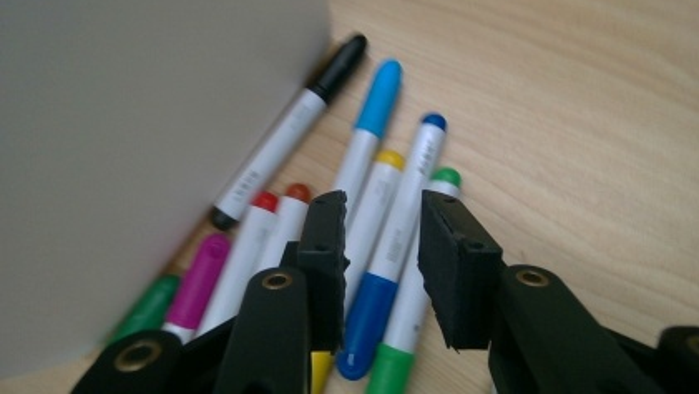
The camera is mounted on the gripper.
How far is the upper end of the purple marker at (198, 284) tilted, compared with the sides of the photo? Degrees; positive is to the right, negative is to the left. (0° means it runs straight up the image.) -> 24
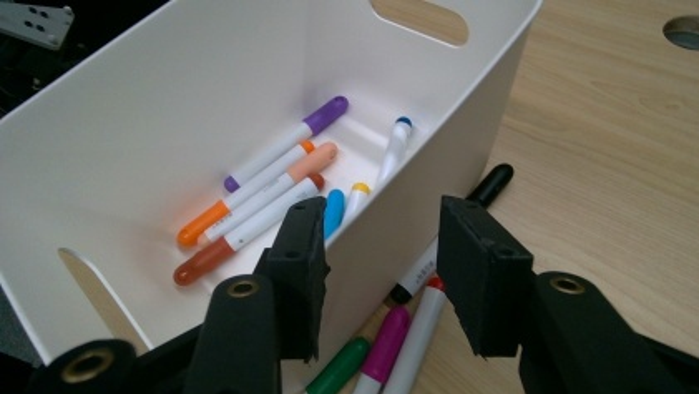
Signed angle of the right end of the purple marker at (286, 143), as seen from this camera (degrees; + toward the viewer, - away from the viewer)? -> -11
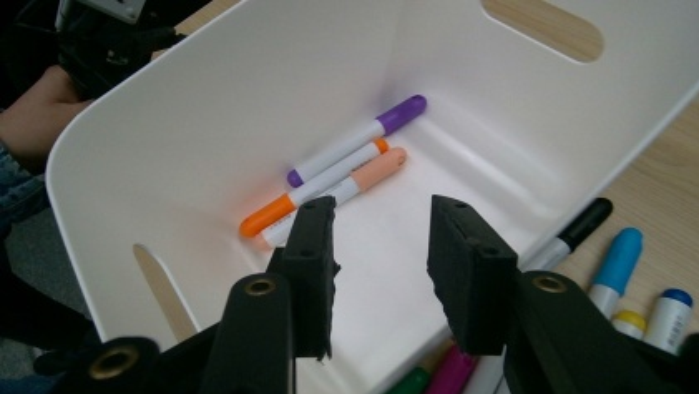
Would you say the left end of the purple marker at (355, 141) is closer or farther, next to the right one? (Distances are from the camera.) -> Closer.
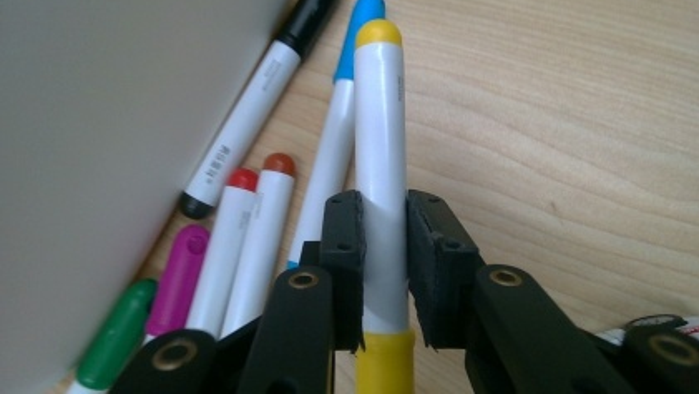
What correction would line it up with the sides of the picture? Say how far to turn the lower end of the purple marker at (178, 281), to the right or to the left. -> Turn it right by 18°.
